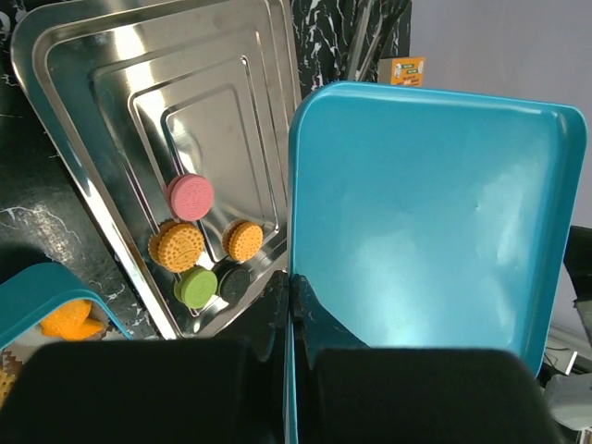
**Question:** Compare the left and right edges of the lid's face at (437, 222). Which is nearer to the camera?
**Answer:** Left.

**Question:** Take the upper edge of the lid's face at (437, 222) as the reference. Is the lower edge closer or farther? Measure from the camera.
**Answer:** Farther.

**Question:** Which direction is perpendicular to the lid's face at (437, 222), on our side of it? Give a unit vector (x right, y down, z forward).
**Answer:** (0.37, 0.22, -0.90)

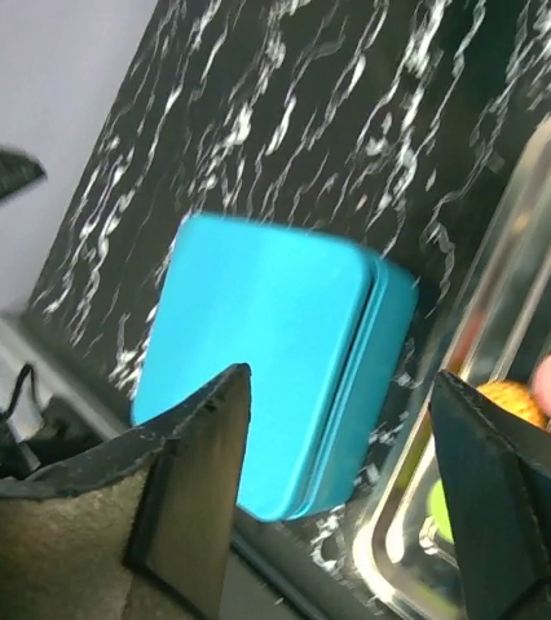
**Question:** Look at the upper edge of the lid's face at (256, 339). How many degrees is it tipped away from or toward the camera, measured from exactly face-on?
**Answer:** Away by 12°.

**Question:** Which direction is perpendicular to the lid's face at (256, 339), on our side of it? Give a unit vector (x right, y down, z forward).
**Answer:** (-0.63, -0.20, -0.75)

